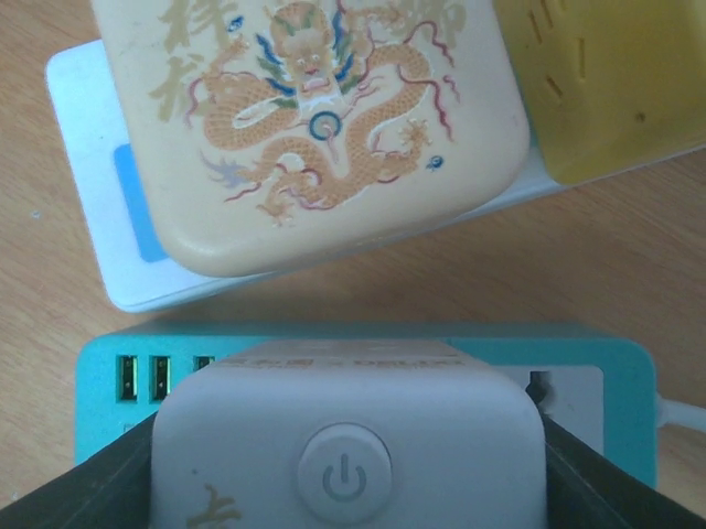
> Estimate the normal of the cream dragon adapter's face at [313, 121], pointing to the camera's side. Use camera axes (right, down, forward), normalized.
[-0.02, 0.04, -1.00]
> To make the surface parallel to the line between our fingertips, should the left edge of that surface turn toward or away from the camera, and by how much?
turn it toward the camera by 1 degree
